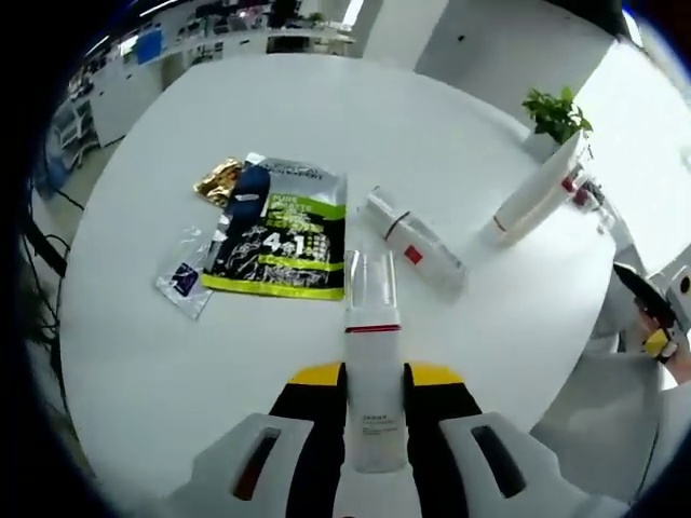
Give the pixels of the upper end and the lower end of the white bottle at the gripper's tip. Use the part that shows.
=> (368, 251) and (379, 472)
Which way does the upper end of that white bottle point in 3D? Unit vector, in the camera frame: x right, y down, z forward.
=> x=-0.01, y=-0.92, z=0.38
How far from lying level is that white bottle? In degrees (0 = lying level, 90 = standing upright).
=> 7°
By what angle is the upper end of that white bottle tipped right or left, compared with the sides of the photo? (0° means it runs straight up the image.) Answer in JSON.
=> {"direction": "left", "degrees": 3}
